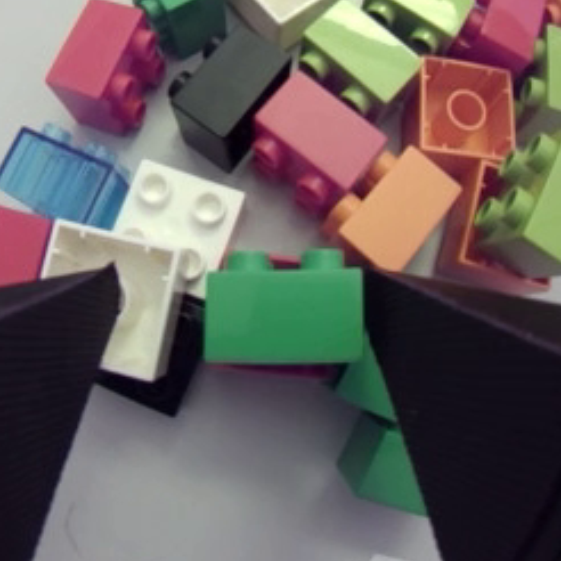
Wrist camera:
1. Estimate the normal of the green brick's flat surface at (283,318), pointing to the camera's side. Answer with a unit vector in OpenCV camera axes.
x=-0.04, y=-0.05, z=-1.00
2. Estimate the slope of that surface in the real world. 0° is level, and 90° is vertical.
6°
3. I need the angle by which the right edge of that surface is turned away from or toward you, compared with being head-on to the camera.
2° toward
